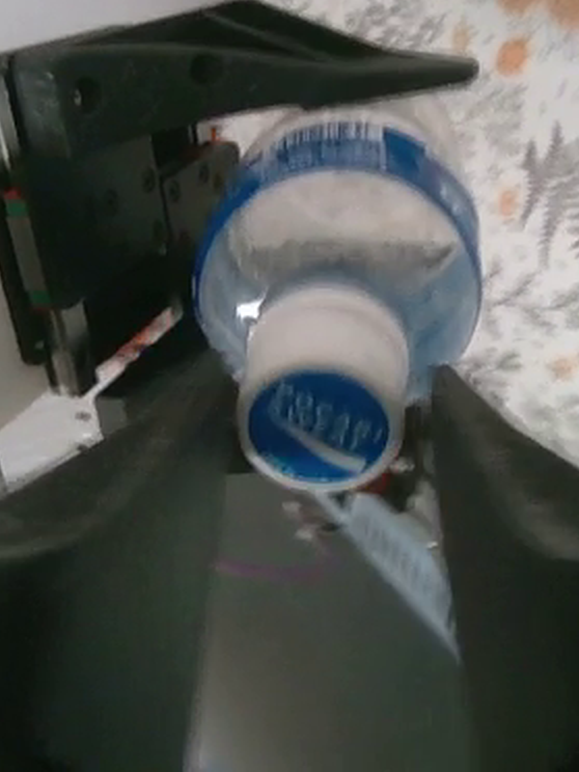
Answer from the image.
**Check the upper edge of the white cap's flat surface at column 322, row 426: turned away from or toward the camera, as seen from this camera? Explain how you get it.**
Normal (right, down, forward): (-0.23, 0.47, -0.85)
Result: Toward the camera.

